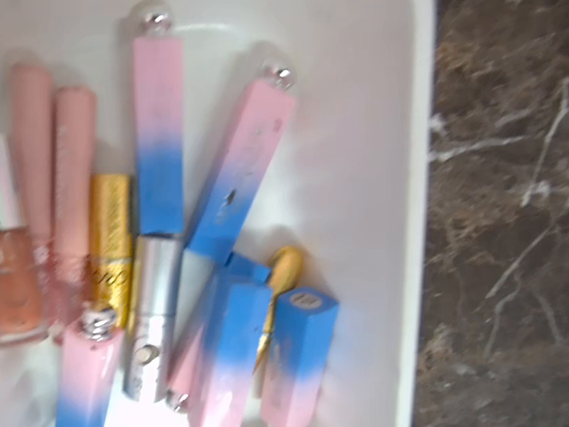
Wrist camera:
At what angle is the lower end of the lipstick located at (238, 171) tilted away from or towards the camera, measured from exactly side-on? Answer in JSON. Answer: {"direction": "towards", "degrees": 11}
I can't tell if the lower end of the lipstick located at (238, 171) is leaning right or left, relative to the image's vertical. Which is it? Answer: Left
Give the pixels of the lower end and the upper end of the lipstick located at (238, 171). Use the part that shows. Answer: (205, 258) and (277, 64)
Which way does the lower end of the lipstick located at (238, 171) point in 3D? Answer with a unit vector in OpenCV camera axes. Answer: [-0.36, 0.93, -0.13]
